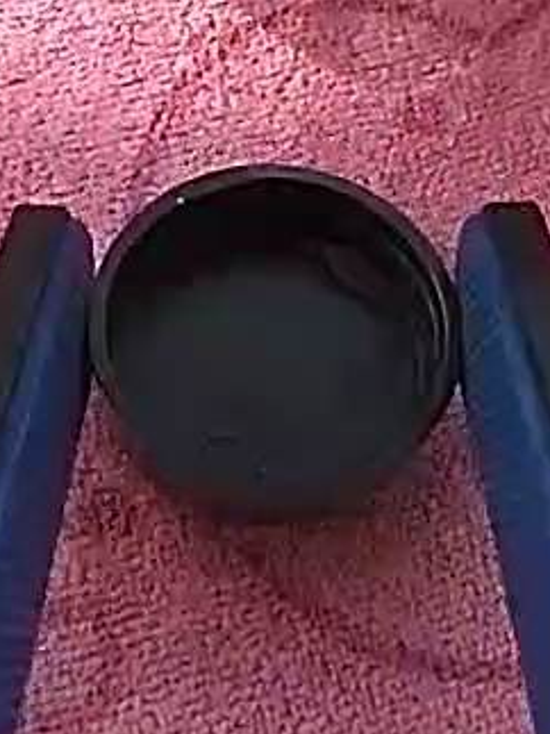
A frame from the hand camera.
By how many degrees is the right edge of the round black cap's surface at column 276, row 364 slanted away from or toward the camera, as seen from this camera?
away from the camera by 1°
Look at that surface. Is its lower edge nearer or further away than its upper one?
nearer
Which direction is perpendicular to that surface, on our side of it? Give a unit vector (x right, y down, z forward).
[0.02, -0.31, -0.95]
